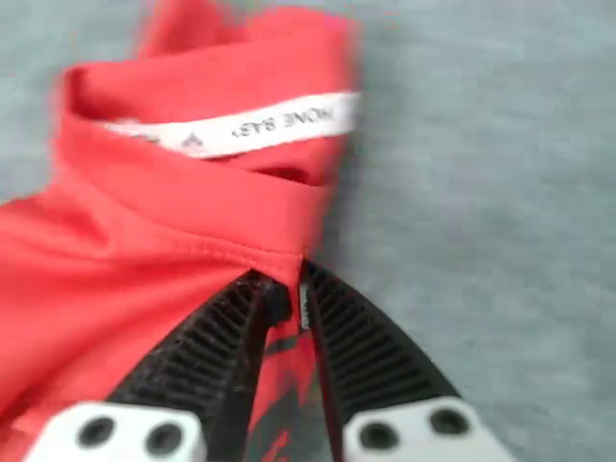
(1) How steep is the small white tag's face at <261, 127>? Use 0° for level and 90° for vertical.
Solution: 2°.
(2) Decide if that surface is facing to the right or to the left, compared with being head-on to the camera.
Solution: Left.
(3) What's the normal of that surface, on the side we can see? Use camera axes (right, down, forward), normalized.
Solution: x=-0.09, y=0.24, z=-0.96
